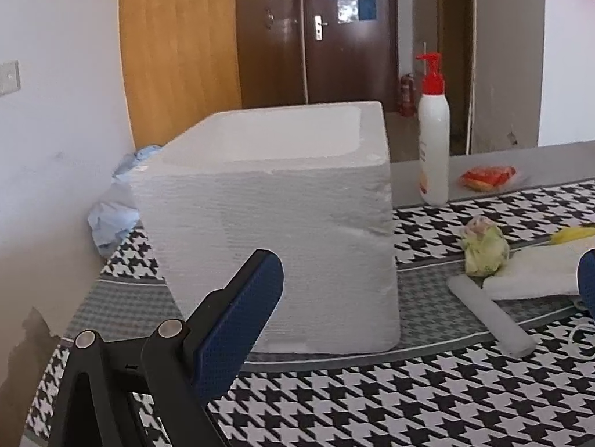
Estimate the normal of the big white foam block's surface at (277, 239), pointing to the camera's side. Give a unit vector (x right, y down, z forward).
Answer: (-0.16, 0.51, -0.84)
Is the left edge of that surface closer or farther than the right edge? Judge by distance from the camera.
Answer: Farther.
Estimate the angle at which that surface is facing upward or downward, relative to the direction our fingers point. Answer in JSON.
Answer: {"direction": "down", "degrees": 4}
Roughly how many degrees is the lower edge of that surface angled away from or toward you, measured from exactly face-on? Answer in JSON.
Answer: {"direction": "away", "degrees": 34}
